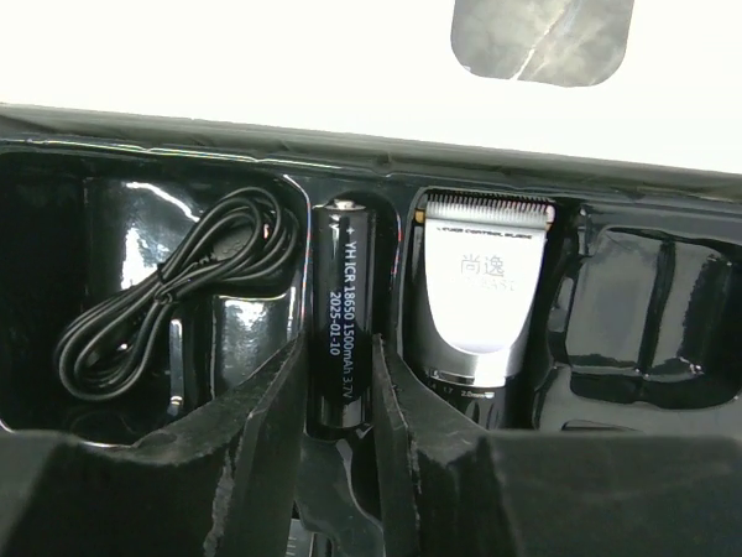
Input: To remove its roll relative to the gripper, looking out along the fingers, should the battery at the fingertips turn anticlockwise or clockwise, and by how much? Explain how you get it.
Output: Ends: upper 342,200; lower 339,430
Axis, lower to upper (right, down, forward): (0.03, -0.97, -0.24)
Fingers: (-0.01, -0.75, 0.66)
Result: Turn it anticlockwise by 2°.
